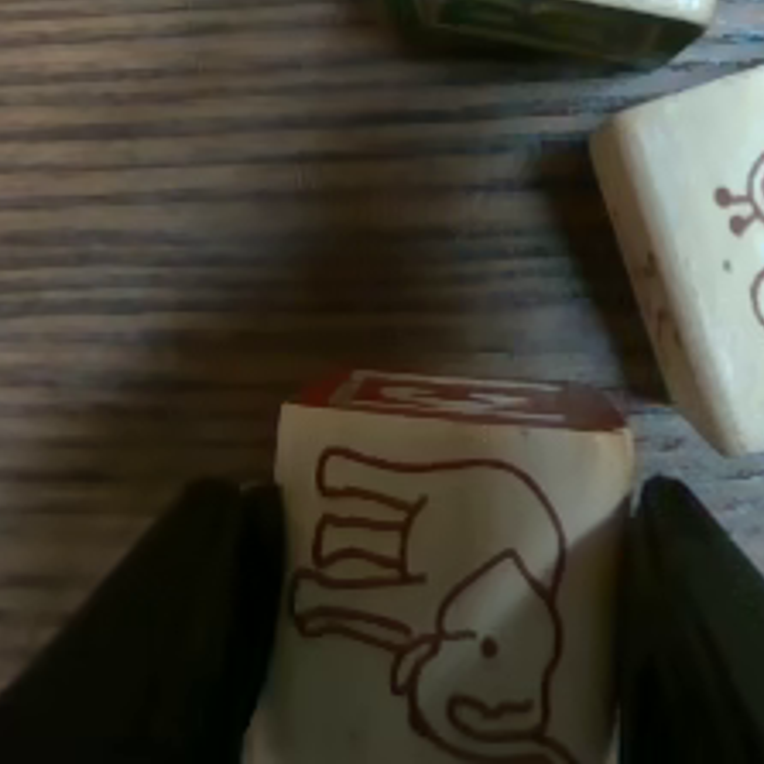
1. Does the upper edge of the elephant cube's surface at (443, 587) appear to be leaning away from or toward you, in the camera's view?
toward me
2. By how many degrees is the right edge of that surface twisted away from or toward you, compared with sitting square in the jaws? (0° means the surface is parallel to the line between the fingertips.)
toward me by 6 degrees
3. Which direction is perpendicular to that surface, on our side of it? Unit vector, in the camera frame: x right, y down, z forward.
x=-0.13, y=0.15, z=-0.98
